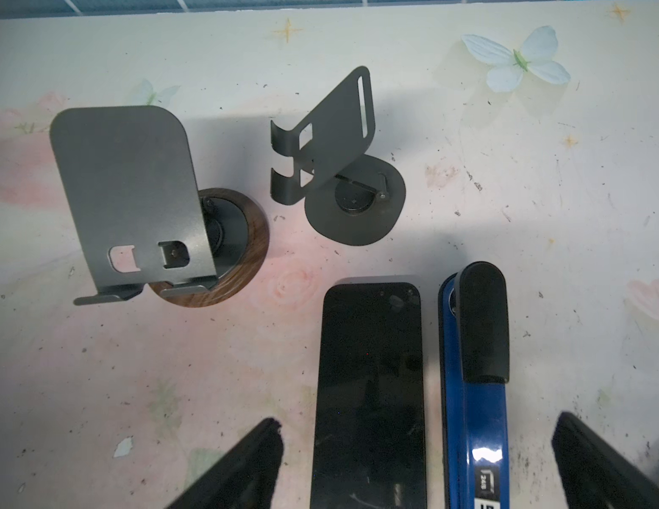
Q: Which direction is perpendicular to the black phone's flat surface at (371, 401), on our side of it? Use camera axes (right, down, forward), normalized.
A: [-0.25, -0.34, -0.91]
